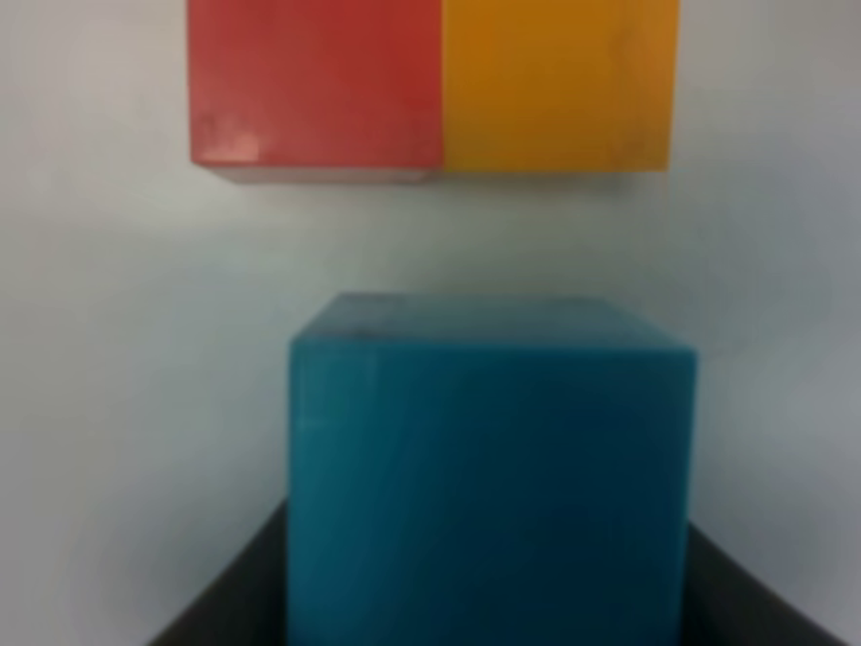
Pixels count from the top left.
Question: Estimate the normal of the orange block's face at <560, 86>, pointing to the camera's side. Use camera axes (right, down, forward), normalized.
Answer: [0.08, 0.20, -0.98]

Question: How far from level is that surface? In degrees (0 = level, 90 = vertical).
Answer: 2 degrees.

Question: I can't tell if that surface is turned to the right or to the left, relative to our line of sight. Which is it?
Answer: Right.

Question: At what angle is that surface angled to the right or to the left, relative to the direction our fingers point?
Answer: Right by 3 degrees.

